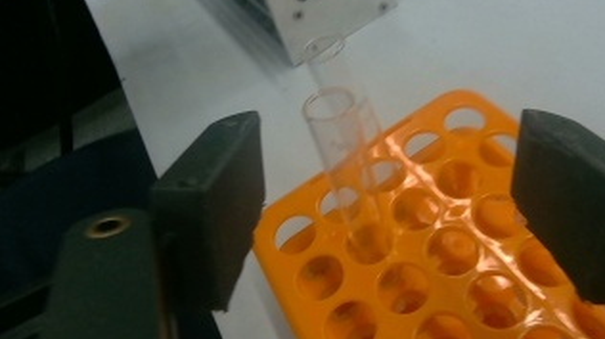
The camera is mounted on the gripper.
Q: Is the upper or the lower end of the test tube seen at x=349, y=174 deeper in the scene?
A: The lower end.
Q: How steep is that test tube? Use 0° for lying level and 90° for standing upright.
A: 83 degrees.
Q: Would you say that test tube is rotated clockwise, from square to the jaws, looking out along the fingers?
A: No.
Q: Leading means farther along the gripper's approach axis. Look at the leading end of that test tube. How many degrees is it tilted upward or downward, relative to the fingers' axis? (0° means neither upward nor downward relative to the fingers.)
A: 63 degrees downward.
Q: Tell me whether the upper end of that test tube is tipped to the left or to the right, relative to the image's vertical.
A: To the left.
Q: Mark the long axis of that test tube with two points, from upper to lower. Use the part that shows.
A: x=324, y=87 and x=374, y=262
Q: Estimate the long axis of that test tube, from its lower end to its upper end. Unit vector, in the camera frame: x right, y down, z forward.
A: x=-0.26, y=-0.66, z=-0.70
